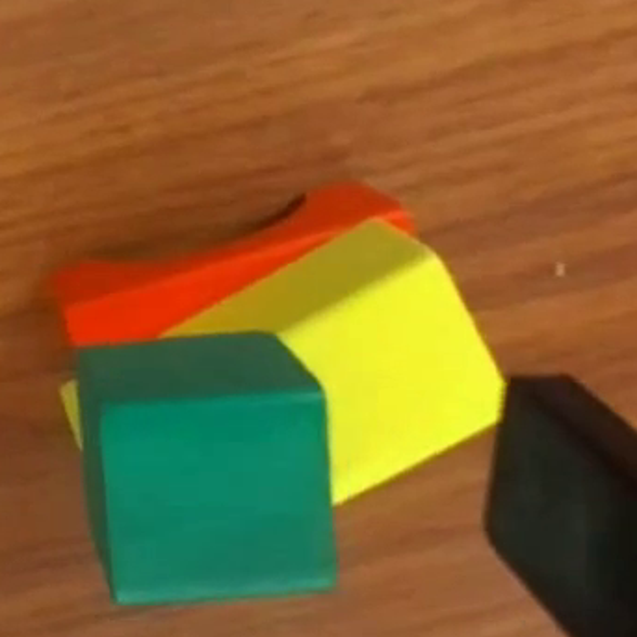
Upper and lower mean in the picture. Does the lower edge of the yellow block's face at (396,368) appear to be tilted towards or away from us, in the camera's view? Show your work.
Normal (right, down, forward): (0.27, 0.26, -0.93)
Result: Away
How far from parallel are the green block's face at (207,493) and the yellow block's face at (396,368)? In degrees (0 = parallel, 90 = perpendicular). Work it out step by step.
Normal (right, down, forward): (0.19, 0.19, -0.96)
Other normal: (0.27, 0.26, -0.93)
Result: 7°
